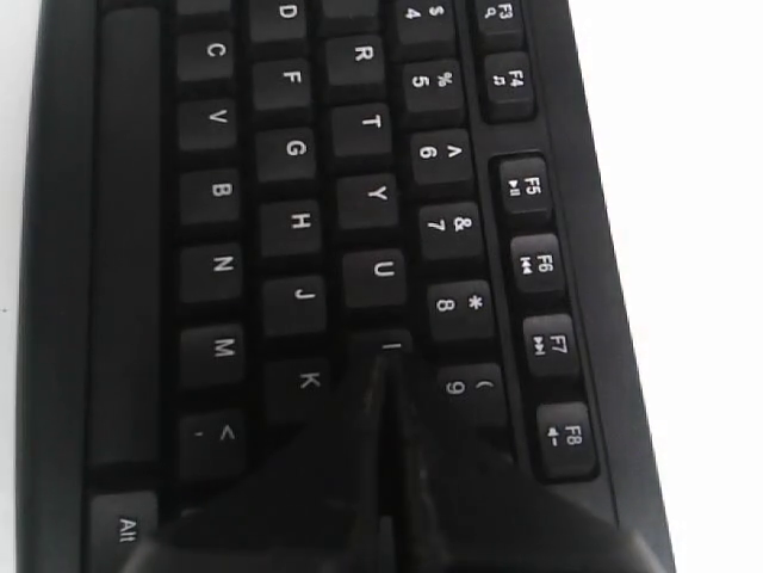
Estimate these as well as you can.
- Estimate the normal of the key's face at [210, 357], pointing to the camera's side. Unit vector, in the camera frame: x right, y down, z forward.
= (-0.02, -0.18, -0.98)
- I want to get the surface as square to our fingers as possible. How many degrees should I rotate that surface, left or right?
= turn it right by 3°
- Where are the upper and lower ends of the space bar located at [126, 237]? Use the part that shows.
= [127, 4] and [122, 465]
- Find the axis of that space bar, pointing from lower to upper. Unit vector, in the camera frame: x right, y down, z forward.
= (-0.09, -0.97, 0.20)
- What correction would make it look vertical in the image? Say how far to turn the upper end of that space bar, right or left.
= turn it left by 1°
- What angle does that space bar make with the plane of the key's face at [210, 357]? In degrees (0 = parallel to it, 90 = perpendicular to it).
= 1°
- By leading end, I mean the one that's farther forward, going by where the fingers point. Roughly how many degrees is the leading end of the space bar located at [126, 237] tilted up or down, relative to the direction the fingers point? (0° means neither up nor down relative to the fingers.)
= up by 55°
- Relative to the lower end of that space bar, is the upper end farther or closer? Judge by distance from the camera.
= farther
